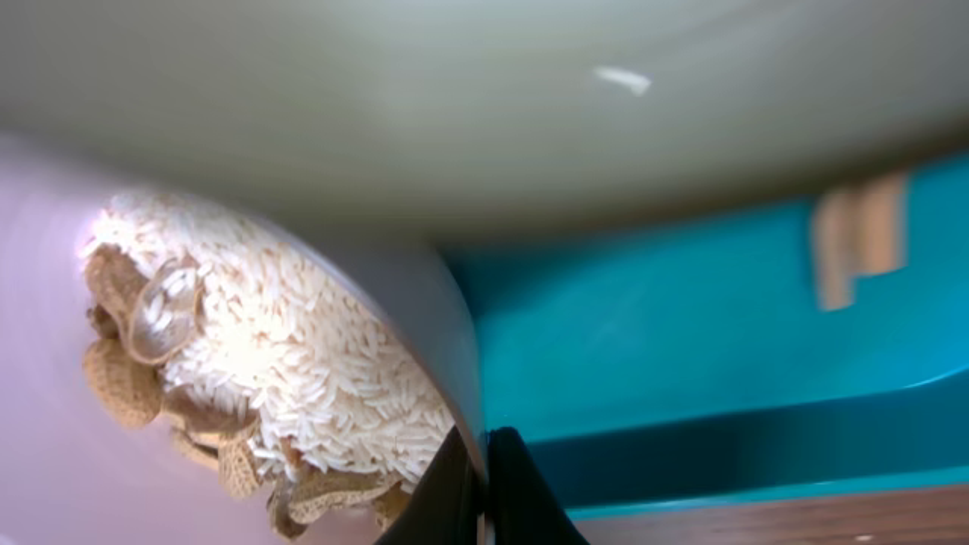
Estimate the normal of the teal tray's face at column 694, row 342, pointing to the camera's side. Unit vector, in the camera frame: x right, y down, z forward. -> x=-0.16, y=0.44, z=-0.88
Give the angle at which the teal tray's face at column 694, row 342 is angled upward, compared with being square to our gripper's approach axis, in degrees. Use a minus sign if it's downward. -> -1
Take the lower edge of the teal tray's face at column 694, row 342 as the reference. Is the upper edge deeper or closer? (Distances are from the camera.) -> Closer.
